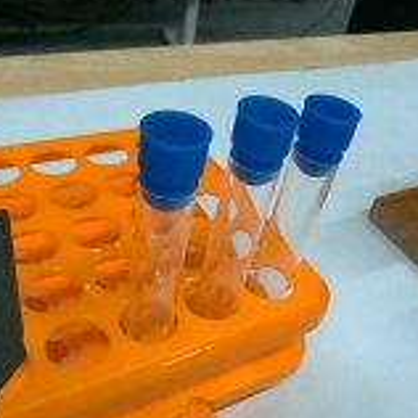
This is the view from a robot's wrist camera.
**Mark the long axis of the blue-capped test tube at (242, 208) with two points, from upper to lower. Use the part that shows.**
(273, 98) and (211, 318)

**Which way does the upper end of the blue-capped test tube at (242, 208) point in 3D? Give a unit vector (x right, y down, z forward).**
(0.17, -0.72, -0.67)

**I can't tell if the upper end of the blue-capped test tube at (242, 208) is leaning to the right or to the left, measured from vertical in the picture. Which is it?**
To the right

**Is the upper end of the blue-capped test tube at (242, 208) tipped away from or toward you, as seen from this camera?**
Toward me

